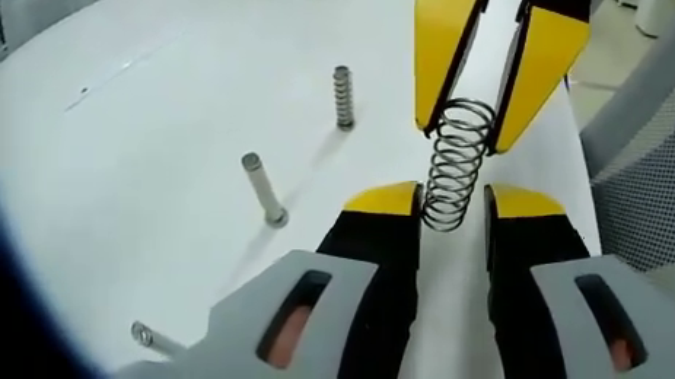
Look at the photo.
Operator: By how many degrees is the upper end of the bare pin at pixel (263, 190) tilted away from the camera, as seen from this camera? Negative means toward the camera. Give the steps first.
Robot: Ends: upper (248, 152); lower (281, 226)
Axis, lower to upper (right, down, forward): x=-0.10, y=-0.61, z=-0.79
Result: -50
